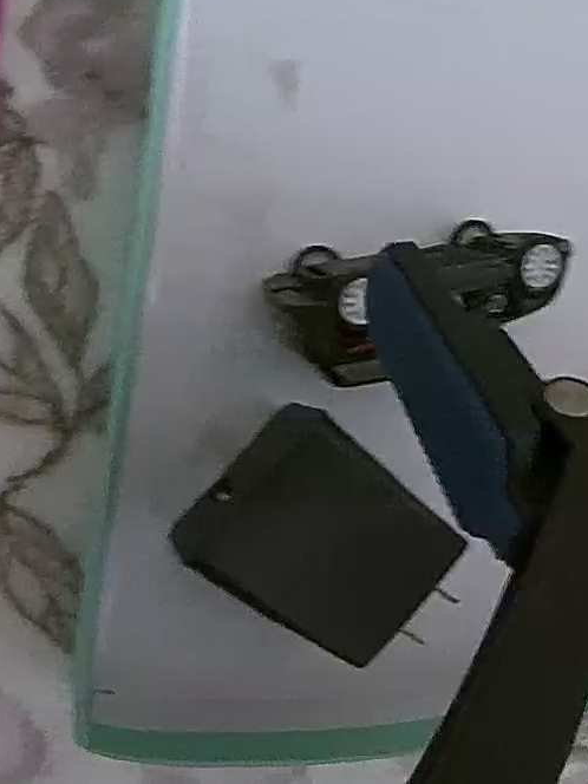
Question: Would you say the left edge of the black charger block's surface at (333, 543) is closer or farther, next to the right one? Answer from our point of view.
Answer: closer

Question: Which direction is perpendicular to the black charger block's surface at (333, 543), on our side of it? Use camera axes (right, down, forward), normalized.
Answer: [0.29, 0.05, -0.95]

